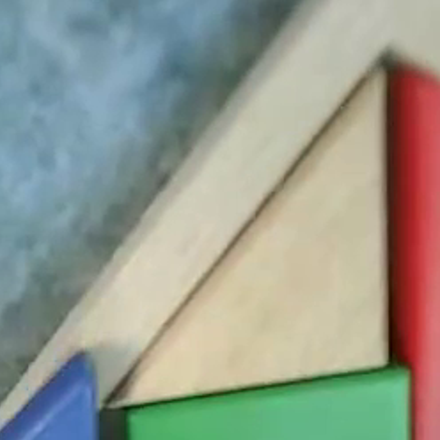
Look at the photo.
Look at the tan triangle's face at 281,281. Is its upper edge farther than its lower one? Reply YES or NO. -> NO
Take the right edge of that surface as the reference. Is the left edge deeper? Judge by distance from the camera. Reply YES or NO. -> NO
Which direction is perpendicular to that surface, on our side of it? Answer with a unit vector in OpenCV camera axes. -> (0.17, 0.17, -0.97)
